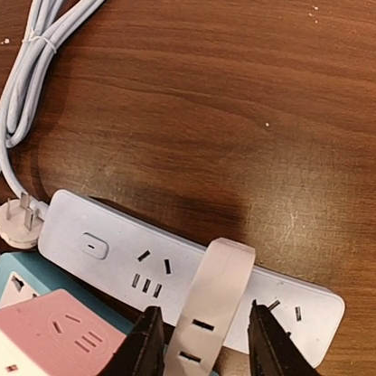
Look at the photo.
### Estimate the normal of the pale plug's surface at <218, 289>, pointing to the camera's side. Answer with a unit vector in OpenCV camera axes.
(0.01, -0.36, -0.93)

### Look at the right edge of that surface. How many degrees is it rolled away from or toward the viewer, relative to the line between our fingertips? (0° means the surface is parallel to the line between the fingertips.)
Away by 4 degrees

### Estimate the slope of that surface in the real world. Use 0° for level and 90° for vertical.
18 degrees

